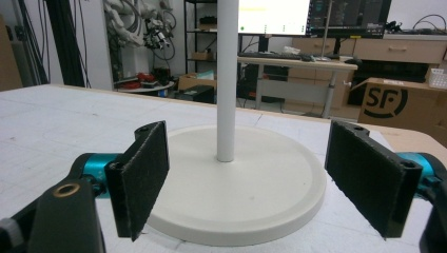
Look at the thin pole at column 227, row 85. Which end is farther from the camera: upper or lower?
Lower

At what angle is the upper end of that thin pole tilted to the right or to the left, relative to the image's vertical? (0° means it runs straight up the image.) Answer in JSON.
{"direction": "right", "degrees": 1}

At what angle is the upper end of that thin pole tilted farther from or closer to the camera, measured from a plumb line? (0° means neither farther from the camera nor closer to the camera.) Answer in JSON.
{"direction": "closer", "degrees": 1}

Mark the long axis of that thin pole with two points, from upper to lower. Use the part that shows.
column 228, row 0 and column 226, row 161

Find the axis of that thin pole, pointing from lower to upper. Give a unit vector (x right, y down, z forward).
x=0.01, y=-0.93, z=-0.36

